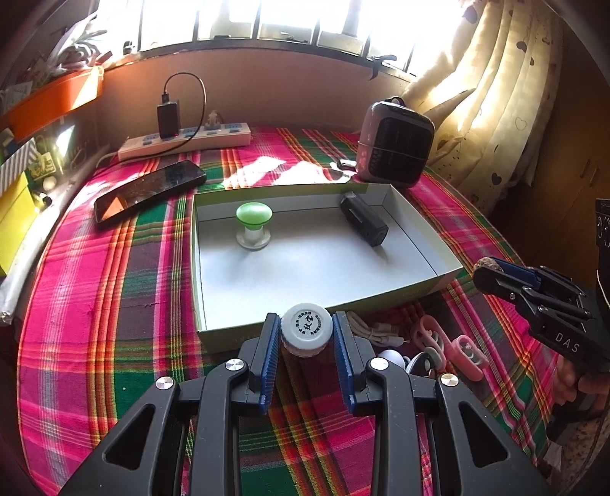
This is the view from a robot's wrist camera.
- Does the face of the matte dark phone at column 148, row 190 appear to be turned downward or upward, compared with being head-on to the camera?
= Upward
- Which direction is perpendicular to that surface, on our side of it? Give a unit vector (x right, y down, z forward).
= [0.15, -0.70, -0.70]
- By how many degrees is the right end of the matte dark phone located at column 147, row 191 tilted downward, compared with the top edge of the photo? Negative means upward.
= -26
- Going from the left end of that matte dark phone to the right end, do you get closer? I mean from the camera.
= No
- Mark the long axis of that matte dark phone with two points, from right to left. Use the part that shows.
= column 204, row 167 and column 94, row 220
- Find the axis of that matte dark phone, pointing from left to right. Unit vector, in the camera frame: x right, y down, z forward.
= [0.65, -0.46, 0.61]
